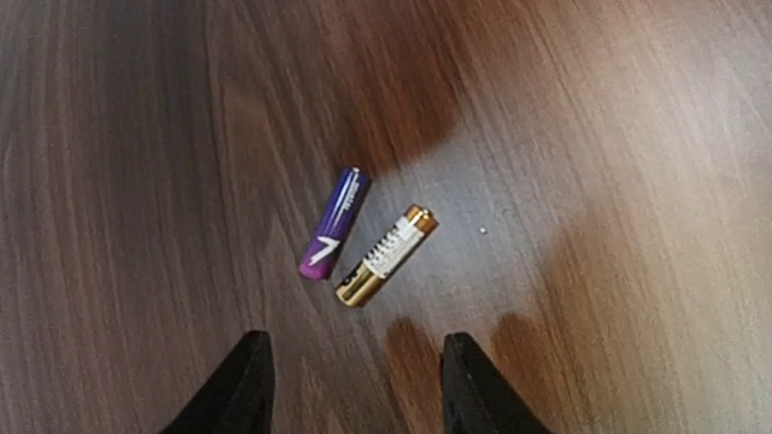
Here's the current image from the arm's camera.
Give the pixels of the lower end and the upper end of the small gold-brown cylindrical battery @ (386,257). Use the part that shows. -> (343,302) and (429,211)
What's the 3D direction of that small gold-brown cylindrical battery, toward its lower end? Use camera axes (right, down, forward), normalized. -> (-0.67, 0.74, 0.11)
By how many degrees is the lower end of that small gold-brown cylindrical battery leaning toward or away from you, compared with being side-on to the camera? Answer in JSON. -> {"direction": "away", "degrees": 10}
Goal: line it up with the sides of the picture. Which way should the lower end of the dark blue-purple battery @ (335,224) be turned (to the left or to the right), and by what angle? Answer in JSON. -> {"turn": "right", "degrees": 23}
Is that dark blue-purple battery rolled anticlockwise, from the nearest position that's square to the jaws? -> nope
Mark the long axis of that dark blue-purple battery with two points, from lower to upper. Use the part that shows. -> (311,279) and (359,168)
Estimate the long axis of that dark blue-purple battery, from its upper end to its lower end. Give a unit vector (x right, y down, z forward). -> (-0.38, 0.93, -0.03)
